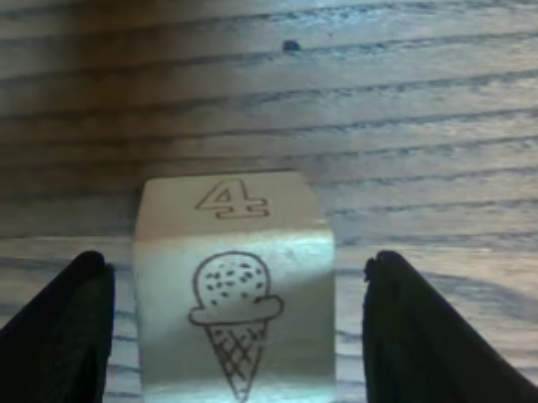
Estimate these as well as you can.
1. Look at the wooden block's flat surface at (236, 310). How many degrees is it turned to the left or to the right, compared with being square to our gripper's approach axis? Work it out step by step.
Normal (right, down, forward): x=0.13, y=0.33, z=-0.94
Fingers: x=-0.05, y=-0.62, z=0.79
Result: To the right by 4°.
